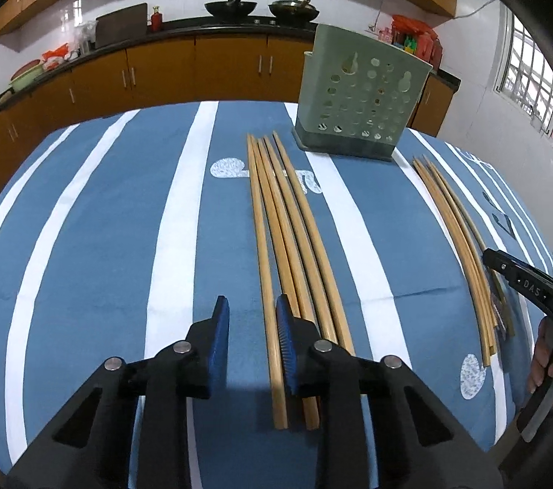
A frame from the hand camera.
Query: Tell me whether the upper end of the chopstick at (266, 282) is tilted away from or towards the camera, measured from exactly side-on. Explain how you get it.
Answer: Ends: upper (249, 134); lower (280, 429)
Axis, lower to upper (right, down, forward): (-0.13, -0.81, 0.57)
Result: away from the camera
